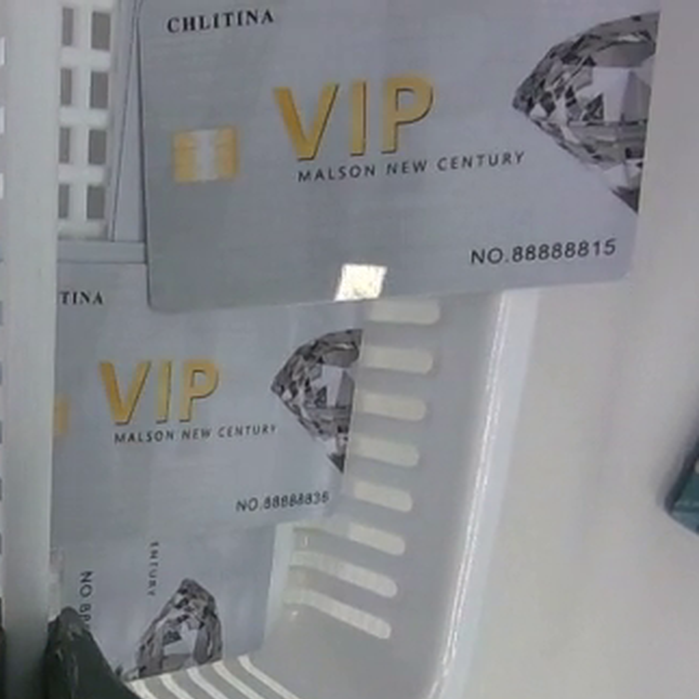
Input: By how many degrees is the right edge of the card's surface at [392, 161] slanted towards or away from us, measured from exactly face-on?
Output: 17 deg away from us.
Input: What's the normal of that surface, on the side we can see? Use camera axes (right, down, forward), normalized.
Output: x=0.25, y=0.06, z=-0.97
